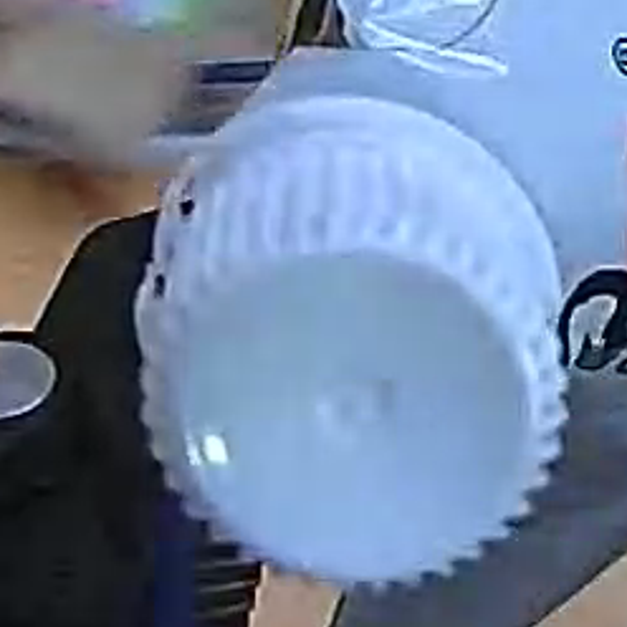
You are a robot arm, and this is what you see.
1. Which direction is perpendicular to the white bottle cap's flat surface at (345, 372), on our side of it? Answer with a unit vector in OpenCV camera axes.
(-0.07, 0.52, -0.85)
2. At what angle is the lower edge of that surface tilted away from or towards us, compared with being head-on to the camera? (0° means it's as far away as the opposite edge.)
away from us by 34°
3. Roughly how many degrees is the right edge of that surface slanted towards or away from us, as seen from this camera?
towards us by 4°
